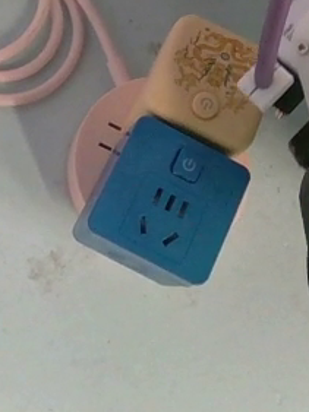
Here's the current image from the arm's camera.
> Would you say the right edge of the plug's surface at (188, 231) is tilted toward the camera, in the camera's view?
No
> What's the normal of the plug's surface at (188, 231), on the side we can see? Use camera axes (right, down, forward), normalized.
(0.22, -0.11, -0.97)
